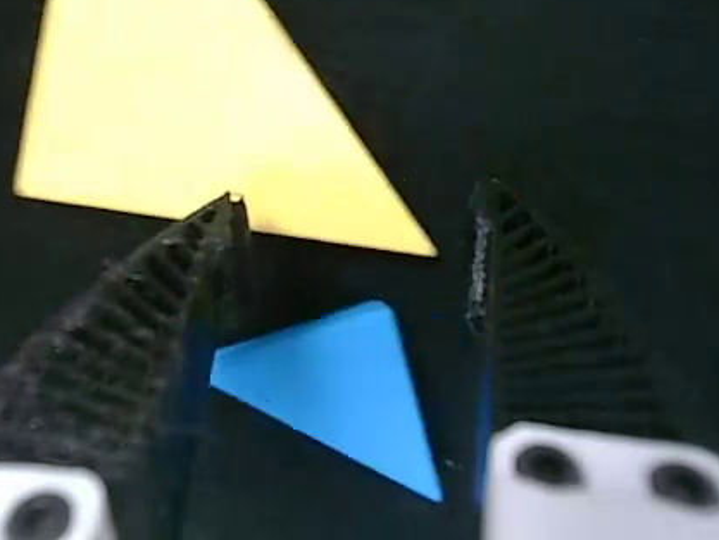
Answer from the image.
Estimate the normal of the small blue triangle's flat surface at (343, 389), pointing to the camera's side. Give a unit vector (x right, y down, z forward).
x=0.10, y=0.19, z=-0.98

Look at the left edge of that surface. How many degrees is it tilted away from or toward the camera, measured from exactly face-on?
5° toward.

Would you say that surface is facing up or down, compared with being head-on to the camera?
Down.

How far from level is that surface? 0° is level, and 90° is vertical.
2°.

